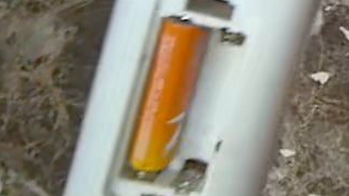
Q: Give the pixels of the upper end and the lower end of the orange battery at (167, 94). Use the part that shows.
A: (189, 18) and (144, 175)
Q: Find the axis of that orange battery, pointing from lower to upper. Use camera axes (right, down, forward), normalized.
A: (0.17, -0.86, -0.49)
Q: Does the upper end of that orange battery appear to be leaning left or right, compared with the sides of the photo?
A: Right
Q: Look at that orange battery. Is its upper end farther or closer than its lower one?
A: Closer
